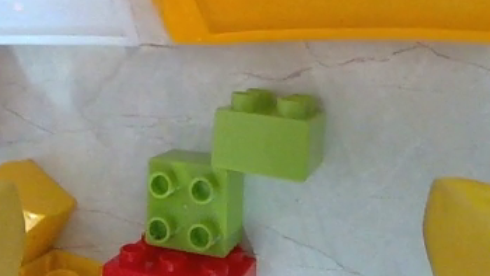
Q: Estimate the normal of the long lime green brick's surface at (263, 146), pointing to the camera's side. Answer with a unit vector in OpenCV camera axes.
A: [-0.31, 0.14, -0.94]
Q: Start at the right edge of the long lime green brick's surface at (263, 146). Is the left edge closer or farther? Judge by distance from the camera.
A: farther
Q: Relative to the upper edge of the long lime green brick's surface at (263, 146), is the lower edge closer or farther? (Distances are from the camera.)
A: farther
